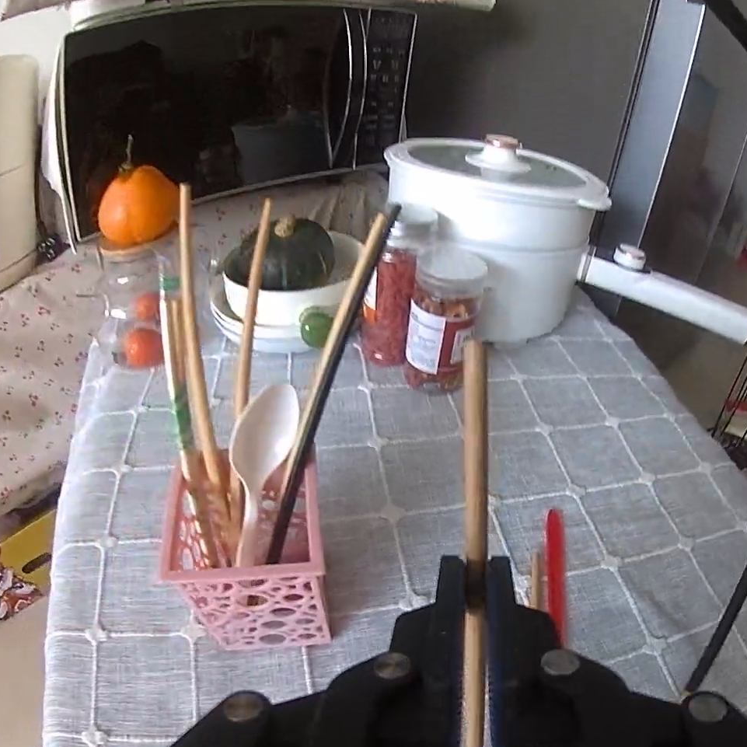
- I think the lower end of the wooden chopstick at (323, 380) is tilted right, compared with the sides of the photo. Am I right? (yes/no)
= no
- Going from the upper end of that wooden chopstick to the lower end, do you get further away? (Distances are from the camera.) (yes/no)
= yes
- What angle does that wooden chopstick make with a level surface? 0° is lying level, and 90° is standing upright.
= 55 degrees
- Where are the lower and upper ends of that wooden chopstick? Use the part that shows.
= (272, 564) and (392, 202)
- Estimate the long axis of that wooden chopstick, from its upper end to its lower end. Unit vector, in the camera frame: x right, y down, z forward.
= (-0.33, 0.94, 0.11)
